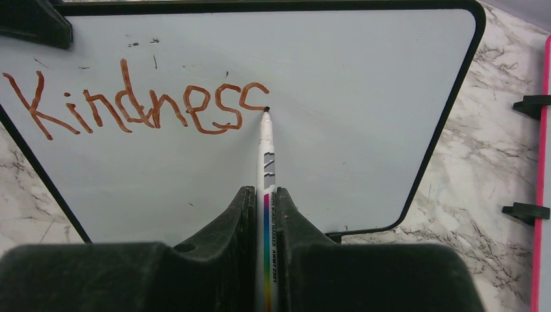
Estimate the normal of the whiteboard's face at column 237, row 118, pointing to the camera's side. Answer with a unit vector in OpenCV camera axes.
(0.09, 0.61, -0.79)
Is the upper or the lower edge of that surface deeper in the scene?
lower
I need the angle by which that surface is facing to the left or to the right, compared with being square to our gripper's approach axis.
5 degrees right
